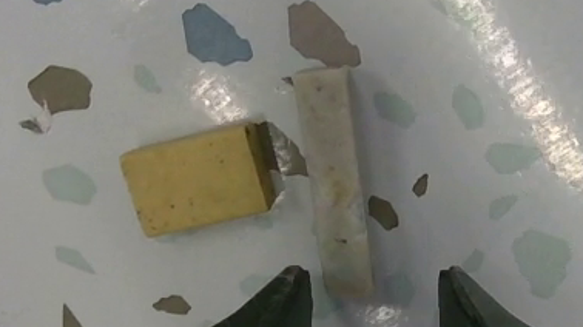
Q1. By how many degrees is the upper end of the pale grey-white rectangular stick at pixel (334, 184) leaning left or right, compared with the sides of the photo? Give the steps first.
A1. Ends: upper (317, 69); lower (352, 297)
Result: 9 degrees left.

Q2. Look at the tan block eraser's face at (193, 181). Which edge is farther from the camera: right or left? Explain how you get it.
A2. Normal (right, down, forward): (-0.16, 0.18, -0.97)
Result: The left edge.

